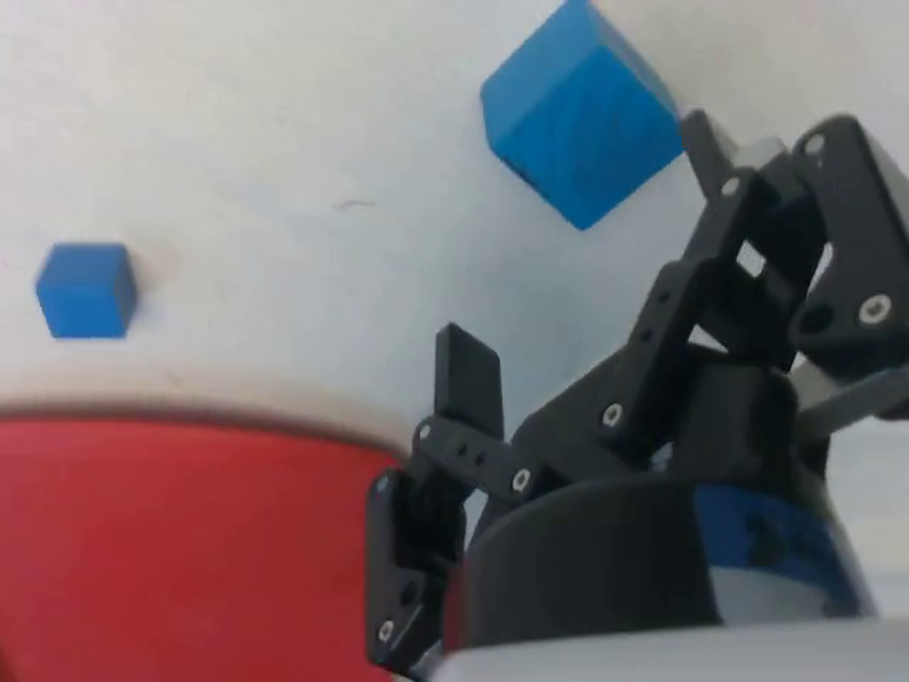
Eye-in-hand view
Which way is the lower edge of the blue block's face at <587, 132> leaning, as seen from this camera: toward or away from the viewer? Away.
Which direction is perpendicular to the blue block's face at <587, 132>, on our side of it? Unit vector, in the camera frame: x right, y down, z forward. x=0.01, y=0.63, z=-0.78
